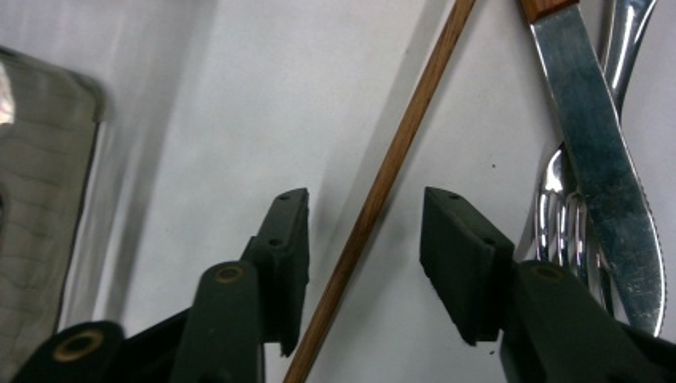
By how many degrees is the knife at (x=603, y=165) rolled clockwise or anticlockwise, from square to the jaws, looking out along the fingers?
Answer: 19° anticlockwise
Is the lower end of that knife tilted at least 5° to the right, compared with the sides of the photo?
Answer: yes
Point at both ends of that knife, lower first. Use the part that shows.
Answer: (x=658, y=334) and (x=553, y=12)
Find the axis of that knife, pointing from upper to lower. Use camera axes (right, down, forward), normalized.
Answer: x=0.32, y=0.95, z=0.02
